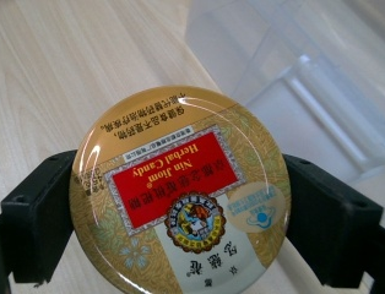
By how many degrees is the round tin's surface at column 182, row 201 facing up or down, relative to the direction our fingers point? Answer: 30° up
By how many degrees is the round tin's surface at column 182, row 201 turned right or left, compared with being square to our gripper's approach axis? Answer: 0°
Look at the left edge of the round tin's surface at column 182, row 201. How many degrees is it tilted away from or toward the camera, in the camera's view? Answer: 8° toward the camera
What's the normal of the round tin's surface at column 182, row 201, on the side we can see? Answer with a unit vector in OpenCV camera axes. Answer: [0.17, -0.20, -0.96]
